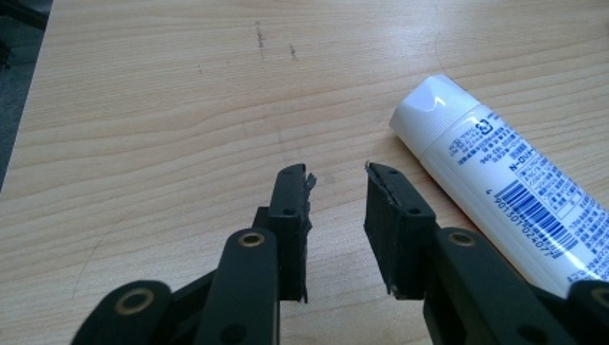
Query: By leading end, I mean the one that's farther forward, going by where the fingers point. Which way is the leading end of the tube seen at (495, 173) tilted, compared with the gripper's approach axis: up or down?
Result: Up.
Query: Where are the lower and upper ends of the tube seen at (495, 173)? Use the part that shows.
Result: (600, 282) and (415, 89)
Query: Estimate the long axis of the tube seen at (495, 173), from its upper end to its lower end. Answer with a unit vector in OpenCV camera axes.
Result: (0.57, 0.77, -0.28)
